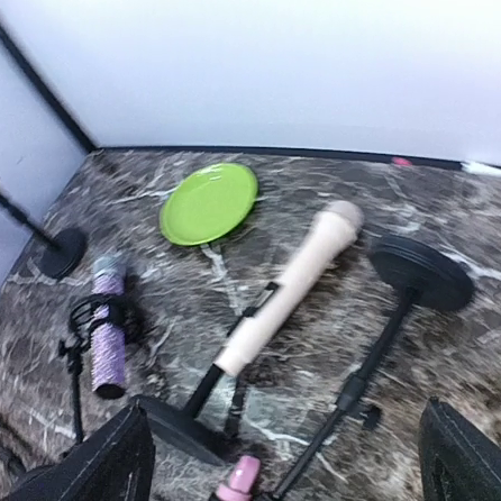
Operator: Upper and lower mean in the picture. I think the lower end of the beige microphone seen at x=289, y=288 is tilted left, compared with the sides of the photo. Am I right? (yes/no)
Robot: Yes
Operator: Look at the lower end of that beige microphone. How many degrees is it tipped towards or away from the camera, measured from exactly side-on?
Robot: Towards by 19°
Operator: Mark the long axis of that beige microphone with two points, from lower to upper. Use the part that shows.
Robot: x=225, y=372 and x=352, y=203
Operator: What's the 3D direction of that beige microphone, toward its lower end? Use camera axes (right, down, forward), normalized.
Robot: (-0.61, 0.73, -0.31)
